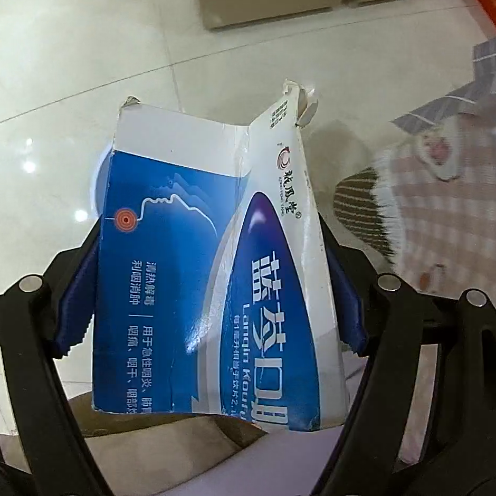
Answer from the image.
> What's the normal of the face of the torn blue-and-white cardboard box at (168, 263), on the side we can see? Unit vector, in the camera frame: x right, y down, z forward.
[0.47, -0.11, -0.87]
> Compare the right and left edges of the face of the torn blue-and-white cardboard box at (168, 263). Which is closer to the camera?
the left edge
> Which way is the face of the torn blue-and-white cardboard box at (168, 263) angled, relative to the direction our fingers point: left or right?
right
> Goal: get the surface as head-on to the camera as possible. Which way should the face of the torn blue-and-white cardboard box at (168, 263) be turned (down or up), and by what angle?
turn it 3° down
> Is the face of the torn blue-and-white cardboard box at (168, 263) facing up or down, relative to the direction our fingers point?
up
